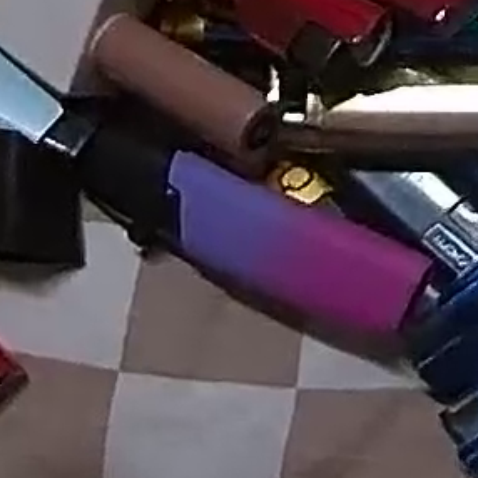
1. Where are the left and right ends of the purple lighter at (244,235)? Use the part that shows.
(82,146) and (413,309)
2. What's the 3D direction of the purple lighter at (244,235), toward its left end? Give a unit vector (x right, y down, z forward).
[-0.82, -0.44, 0.37]
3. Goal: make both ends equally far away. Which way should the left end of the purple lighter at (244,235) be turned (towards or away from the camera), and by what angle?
turn it 22 degrees towards the camera
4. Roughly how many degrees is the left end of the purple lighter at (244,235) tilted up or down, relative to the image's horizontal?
26 degrees up
